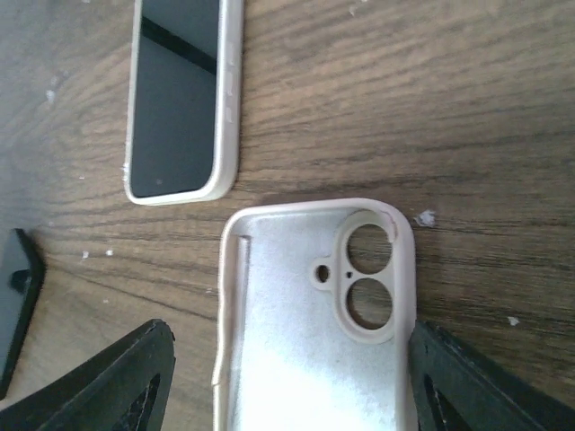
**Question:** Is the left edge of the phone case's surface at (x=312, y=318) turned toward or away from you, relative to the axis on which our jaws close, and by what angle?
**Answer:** 36° away from me

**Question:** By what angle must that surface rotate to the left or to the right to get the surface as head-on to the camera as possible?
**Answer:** turn it 33° to the right

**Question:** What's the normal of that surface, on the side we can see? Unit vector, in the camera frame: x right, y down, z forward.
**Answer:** (-0.59, -0.08, -0.80)

